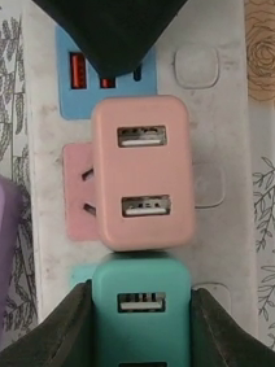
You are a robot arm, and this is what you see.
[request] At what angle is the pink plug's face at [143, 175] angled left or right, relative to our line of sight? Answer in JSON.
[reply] {"direction": "right", "degrees": 3}
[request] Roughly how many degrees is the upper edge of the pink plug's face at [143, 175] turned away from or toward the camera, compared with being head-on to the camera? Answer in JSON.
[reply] {"direction": "away", "degrees": 8}
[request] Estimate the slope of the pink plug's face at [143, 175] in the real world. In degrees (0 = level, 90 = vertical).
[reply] 2°.
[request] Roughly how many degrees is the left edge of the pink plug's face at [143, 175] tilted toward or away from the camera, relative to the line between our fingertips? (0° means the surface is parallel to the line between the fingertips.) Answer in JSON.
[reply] {"direction": "toward", "degrees": 4}
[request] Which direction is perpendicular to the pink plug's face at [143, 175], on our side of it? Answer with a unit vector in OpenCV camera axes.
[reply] [0.04, -0.12, -0.99]
